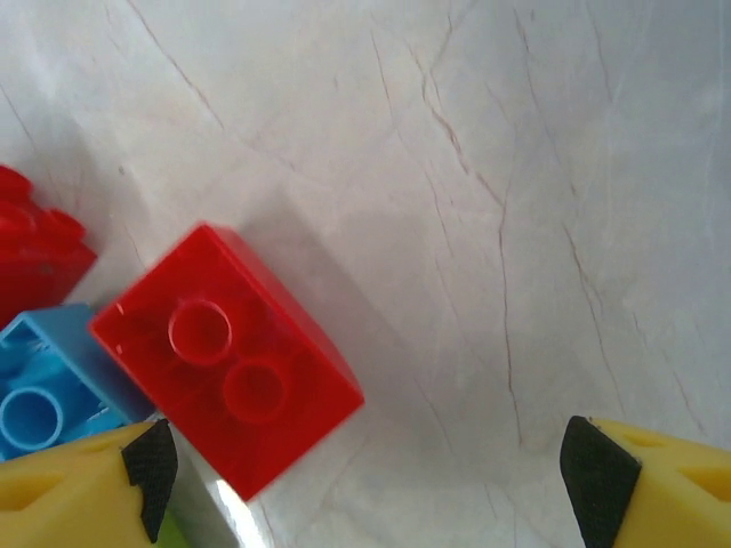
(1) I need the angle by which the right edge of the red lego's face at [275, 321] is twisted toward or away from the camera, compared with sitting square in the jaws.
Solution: 1° away
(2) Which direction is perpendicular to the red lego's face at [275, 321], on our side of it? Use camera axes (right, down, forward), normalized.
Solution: x=0.01, y=0.12, z=-0.99
